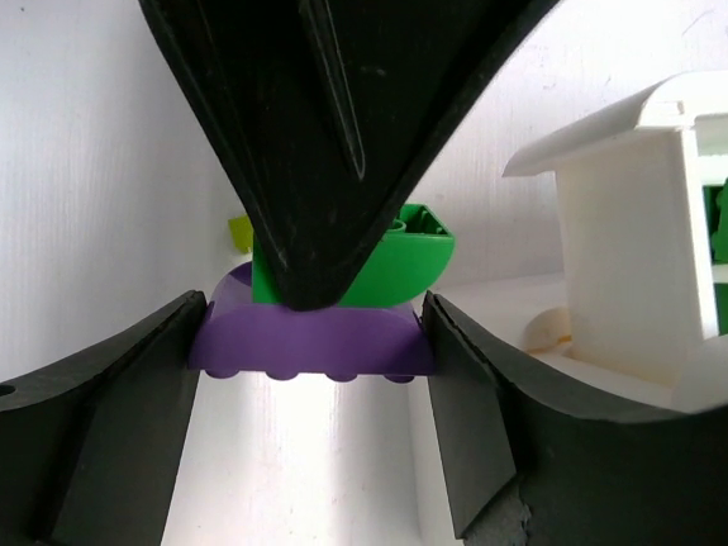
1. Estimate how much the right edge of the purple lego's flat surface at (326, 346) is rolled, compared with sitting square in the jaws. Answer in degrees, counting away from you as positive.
6
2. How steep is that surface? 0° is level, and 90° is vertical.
16°.
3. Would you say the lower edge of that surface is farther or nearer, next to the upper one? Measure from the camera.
Farther.
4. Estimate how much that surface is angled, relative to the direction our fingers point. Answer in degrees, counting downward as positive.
-38
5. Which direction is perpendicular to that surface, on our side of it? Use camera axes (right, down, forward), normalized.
x=0.15, y=0.28, z=-0.95
